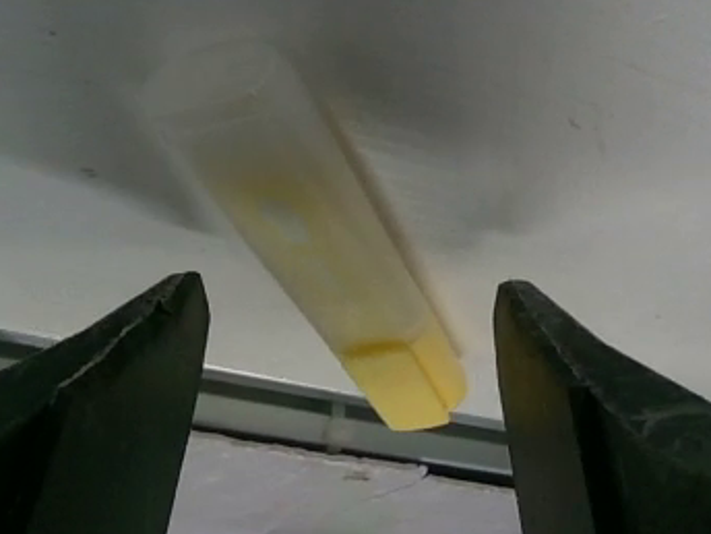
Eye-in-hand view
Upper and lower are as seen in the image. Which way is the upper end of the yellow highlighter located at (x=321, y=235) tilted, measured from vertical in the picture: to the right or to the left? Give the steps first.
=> Ends: upper (x=200, y=45); lower (x=441, y=425)
Result: Left
